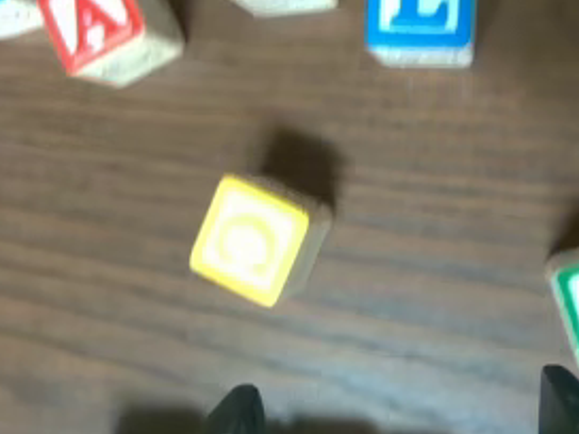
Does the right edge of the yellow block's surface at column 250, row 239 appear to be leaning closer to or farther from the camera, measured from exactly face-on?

closer

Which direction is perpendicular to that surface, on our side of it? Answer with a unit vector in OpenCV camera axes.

x=-0.29, y=0.07, z=-0.96

